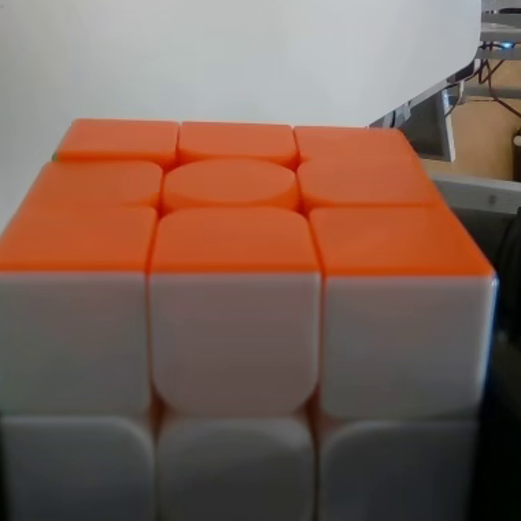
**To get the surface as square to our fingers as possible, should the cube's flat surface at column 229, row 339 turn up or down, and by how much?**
Turn it down by 3 degrees.

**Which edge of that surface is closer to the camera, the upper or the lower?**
The upper edge.

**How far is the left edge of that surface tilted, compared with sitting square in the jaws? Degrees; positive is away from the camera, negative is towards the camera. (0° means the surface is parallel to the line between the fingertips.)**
0

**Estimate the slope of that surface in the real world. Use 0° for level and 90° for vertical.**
51 degrees.

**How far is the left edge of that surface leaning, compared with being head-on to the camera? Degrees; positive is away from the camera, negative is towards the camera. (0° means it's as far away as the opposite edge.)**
-3

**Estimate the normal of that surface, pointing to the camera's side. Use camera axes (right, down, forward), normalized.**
(0.08, 0.43, -0.90)

